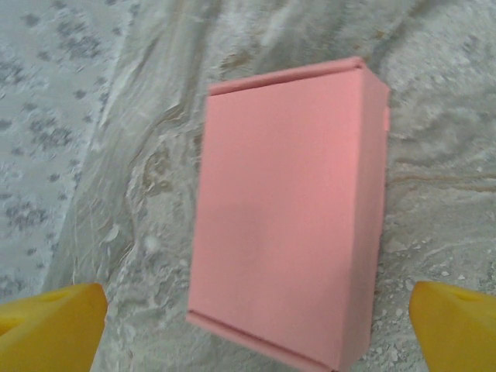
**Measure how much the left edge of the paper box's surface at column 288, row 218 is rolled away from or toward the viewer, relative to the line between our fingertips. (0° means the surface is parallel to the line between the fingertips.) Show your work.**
Normal (right, down, forward): [-0.59, -0.07, -0.80]
Line between the fingertips: [1.00, 0.00, -0.03]
Result: 35 degrees away from the viewer.

